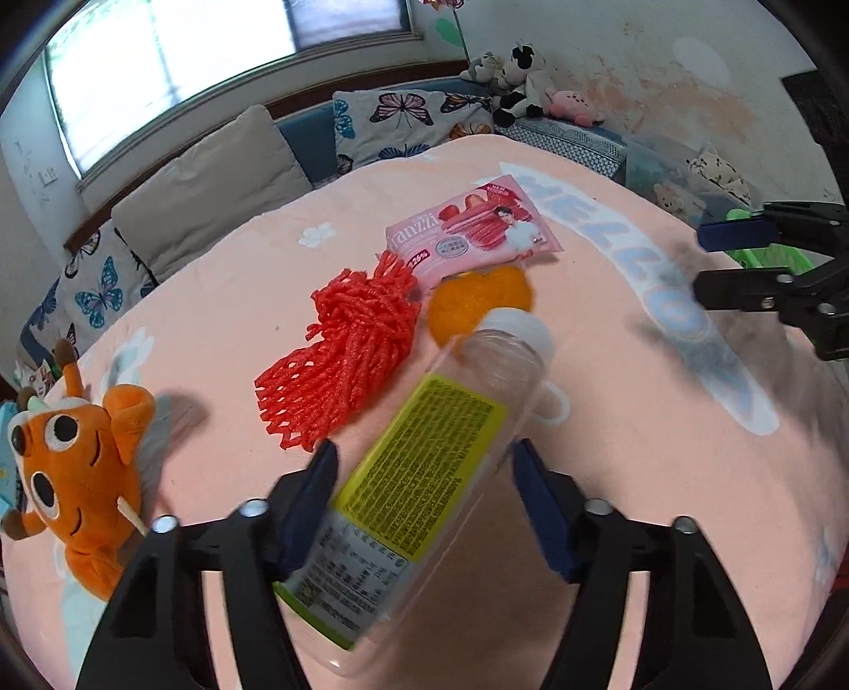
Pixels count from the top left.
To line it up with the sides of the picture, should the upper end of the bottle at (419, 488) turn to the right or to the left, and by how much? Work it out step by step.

Ends: upper (525, 310); lower (300, 650)
Result: turn it 34 deg left

